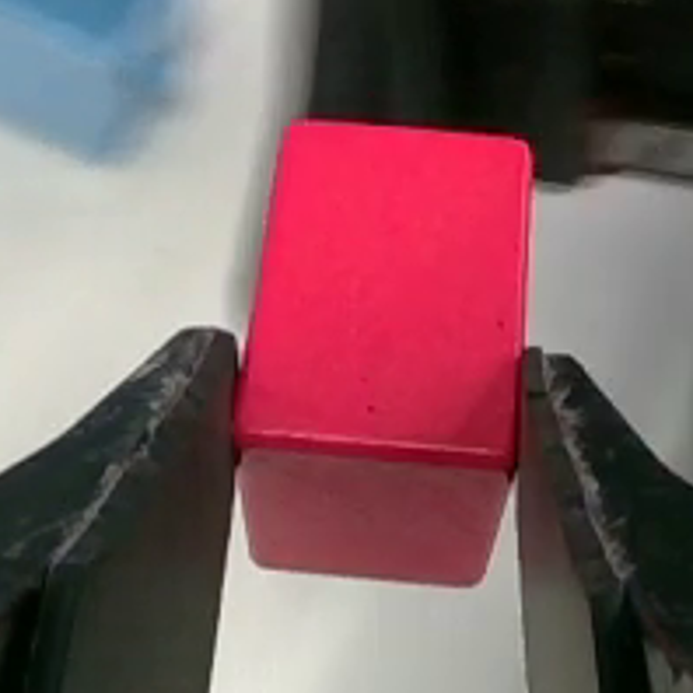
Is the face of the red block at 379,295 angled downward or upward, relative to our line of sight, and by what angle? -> Upward by 27°
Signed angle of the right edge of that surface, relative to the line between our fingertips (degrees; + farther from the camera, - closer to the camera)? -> 4
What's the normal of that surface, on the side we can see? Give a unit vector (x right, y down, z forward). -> (0.01, -0.43, -0.90)
